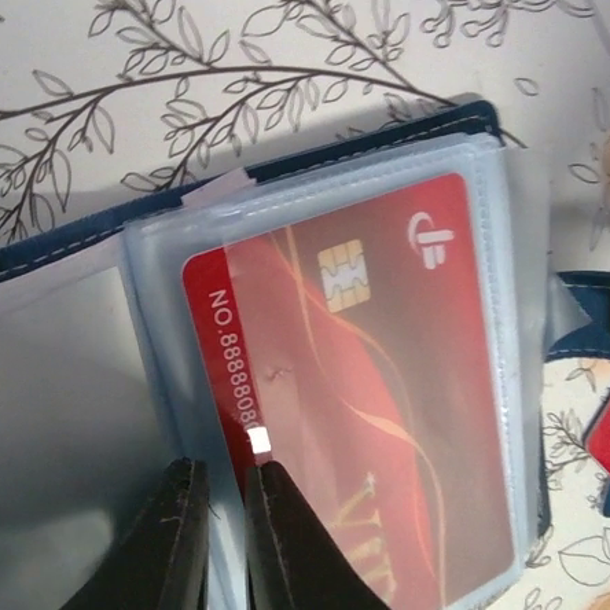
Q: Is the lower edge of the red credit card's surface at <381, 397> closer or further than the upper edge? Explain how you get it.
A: Normal (right, down, forward): x=0.49, y=0.19, z=-0.85
Result: Further.
